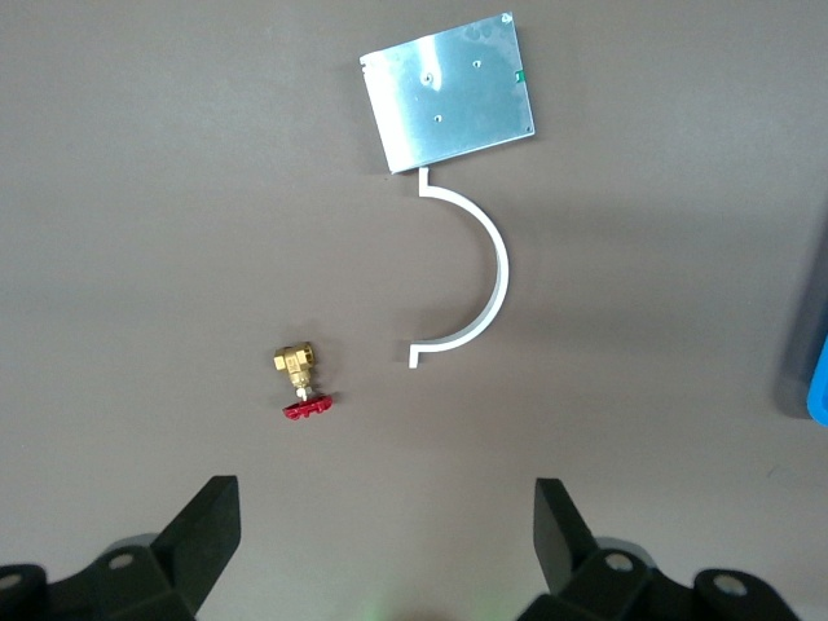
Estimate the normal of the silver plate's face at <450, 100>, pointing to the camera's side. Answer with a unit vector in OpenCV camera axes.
x=-0.02, y=0.29, z=-0.96
